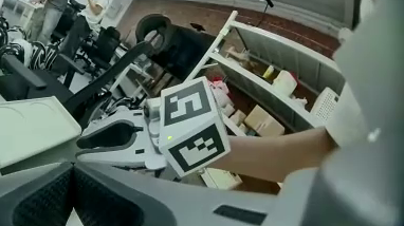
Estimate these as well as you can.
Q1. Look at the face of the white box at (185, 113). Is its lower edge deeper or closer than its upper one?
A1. Closer

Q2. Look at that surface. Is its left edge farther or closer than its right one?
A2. Farther

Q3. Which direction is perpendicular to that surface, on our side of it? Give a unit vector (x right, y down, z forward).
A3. [-0.19, -0.69, -0.70]

